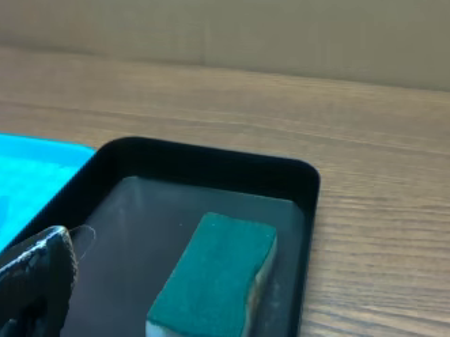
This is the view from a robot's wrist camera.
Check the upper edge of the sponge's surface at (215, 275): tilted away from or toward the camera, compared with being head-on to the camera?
Away

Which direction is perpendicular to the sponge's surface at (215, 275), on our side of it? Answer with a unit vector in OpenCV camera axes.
(0.02, -0.80, -0.60)

